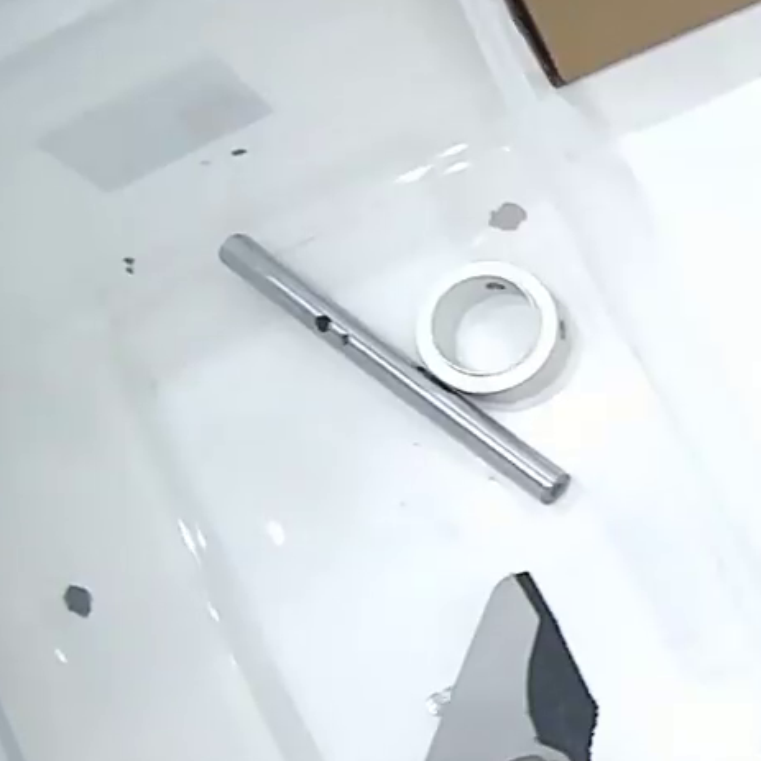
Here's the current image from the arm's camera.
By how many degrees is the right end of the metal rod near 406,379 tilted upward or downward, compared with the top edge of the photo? 37° downward.
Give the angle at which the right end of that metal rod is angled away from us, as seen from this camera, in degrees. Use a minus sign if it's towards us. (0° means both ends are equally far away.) -33
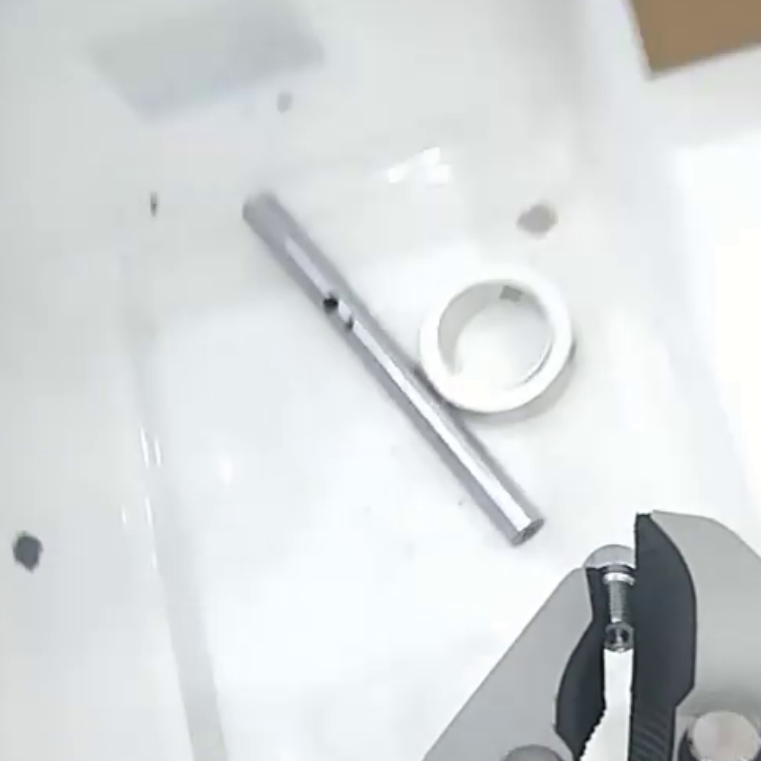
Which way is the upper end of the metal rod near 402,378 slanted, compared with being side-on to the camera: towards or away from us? Away from us.
